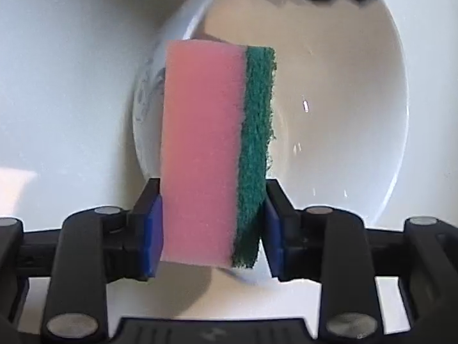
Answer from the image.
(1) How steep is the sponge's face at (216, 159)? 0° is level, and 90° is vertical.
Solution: 38°
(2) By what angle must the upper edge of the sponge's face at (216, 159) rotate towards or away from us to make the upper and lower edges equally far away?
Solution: Turn it away from us by 8°
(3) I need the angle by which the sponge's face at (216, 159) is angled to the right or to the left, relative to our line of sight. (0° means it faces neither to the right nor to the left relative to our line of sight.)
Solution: Left by 3°
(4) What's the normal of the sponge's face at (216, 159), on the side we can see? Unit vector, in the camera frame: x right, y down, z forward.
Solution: (-0.03, 0.16, -0.99)
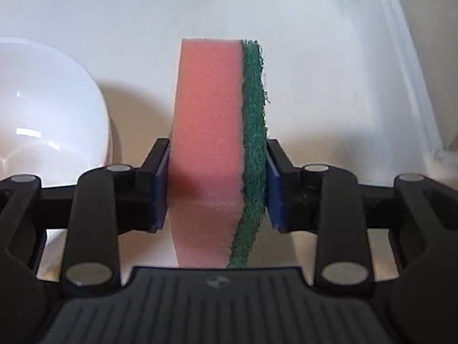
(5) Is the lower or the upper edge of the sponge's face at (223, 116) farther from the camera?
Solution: Upper
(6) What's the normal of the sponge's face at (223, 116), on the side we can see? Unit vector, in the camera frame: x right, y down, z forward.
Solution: (-0.04, -0.35, -0.93)
